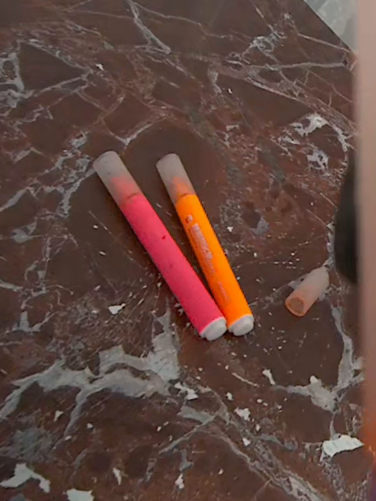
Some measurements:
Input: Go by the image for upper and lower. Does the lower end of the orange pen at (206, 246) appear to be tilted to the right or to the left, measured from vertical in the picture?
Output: to the right
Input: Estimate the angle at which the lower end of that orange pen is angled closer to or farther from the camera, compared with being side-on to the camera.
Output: closer to the camera by 34°
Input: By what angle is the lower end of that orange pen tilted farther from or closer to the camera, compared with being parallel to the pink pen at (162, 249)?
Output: closer to the camera by 7°
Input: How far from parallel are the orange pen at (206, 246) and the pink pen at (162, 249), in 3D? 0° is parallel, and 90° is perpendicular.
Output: 10°
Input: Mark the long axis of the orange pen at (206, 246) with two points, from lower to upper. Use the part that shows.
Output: (246, 333) and (164, 156)
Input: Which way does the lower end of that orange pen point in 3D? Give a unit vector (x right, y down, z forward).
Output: (0.34, 0.77, -0.55)
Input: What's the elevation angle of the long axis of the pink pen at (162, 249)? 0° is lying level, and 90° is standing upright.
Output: 1°
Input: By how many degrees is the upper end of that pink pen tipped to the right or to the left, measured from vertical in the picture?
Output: to the left by 33°
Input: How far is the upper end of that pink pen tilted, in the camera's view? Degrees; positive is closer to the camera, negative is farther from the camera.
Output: -28
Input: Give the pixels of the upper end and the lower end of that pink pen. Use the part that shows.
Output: (101, 154) and (218, 337)
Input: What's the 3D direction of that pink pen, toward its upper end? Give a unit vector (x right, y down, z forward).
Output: (-0.48, -0.76, 0.44)
